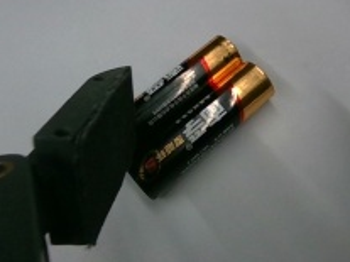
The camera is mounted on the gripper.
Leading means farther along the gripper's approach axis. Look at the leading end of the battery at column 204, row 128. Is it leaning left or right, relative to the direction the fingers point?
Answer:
Right
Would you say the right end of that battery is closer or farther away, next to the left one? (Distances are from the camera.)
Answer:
Farther away
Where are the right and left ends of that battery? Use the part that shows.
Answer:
column 266, row 75 and column 139, row 184
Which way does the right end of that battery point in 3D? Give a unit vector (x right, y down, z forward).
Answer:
[0.77, -0.63, 0.08]
